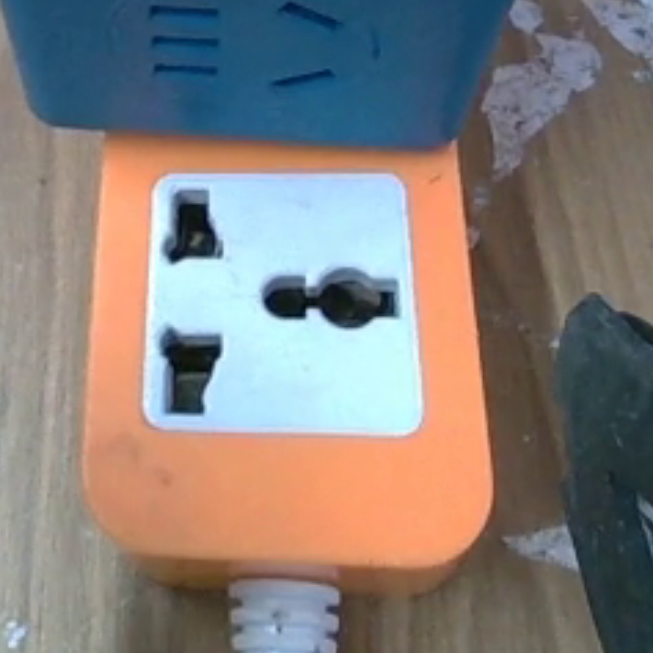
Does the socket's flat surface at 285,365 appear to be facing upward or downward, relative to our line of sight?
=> Up.
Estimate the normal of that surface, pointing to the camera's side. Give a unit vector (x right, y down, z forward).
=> (0.02, -0.28, -0.96)
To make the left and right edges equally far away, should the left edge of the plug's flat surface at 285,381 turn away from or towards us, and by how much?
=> 0 deg.
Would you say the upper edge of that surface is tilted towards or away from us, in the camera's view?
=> Away.
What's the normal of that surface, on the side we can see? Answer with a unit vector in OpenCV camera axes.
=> (0.03, -0.28, -0.96)
